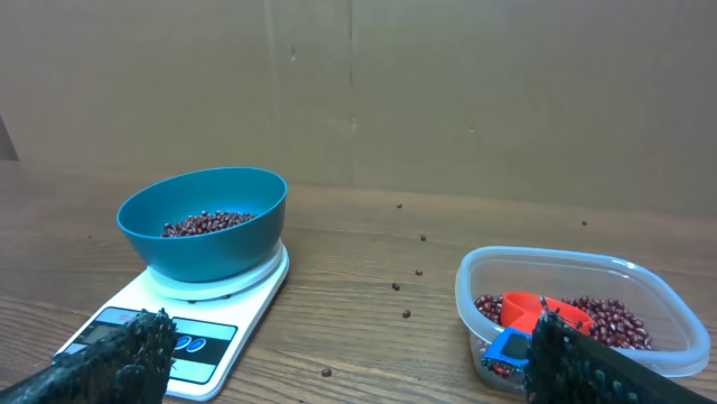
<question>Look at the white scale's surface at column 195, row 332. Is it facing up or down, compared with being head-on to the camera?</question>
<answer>Up.</answer>
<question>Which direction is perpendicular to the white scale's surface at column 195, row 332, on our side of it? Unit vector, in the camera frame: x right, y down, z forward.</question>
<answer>[-0.03, -0.86, -0.51]</answer>
